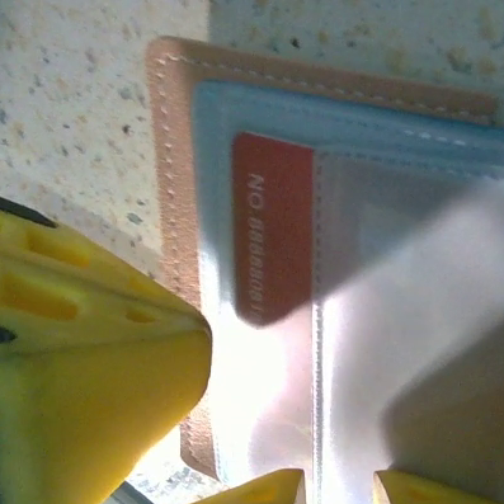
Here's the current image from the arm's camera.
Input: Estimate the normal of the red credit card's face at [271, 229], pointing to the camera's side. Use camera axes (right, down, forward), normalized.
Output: x=-0.68, y=0.29, z=-0.68
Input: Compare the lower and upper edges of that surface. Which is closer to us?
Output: upper
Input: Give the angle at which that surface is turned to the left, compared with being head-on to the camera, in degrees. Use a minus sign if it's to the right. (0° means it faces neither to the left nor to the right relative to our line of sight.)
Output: 42
